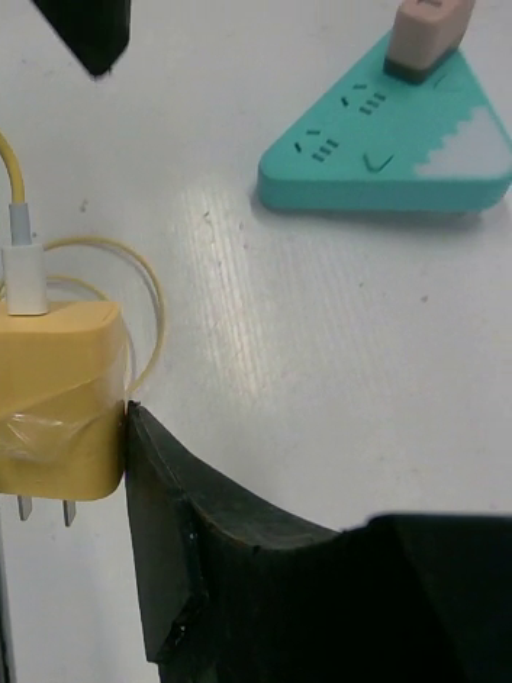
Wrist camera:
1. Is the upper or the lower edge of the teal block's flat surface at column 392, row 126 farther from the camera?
The upper edge.
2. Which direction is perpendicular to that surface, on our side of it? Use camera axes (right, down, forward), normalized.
x=0.00, y=-0.35, z=-0.94
